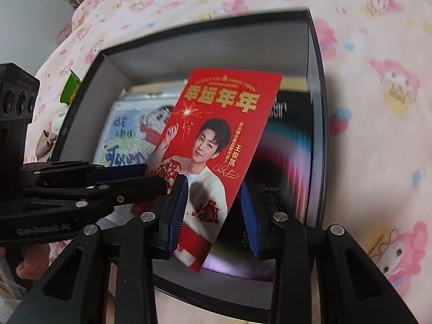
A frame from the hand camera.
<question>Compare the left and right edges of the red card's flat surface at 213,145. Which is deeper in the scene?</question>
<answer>the left edge</answer>
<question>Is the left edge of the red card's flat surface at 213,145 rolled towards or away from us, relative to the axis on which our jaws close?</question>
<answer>away</answer>
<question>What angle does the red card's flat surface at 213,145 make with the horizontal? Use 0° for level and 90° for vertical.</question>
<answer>15 degrees</answer>
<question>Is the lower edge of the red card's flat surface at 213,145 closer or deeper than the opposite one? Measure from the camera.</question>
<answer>closer</answer>
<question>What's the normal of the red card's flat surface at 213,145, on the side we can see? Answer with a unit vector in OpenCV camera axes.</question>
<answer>x=-0.52, y=-0.16, z=-0.84</answer>
